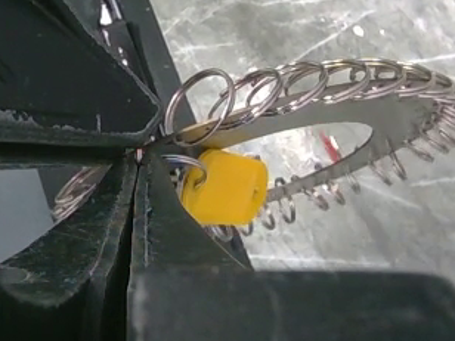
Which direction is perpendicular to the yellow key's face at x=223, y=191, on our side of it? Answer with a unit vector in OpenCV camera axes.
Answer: [0.55, 0.20, -0.81]
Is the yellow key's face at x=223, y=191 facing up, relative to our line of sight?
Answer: nope
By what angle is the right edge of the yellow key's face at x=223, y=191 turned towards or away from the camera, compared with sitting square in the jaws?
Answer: 28 deg away
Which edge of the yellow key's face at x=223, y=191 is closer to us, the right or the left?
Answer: left
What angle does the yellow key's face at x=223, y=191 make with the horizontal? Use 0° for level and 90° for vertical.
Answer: 59 deg
